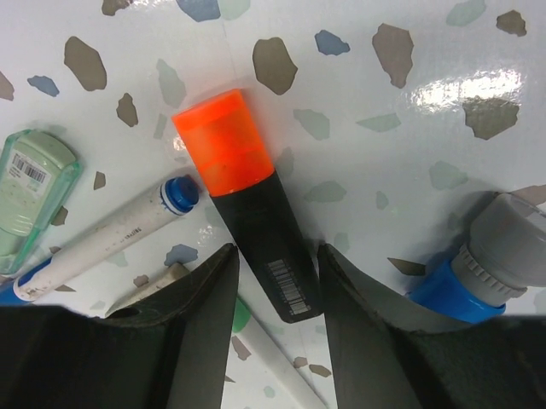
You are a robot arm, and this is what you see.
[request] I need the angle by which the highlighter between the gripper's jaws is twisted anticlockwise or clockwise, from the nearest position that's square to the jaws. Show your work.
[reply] Ends: upper (206, 100); lower (305, 320)
Axis, lower to upper (right, down, forward): [-0.36, -0.85, -0.40]
Fingers: [0.01, -0.76, 0.65]
Result: anticlockwise by 22°
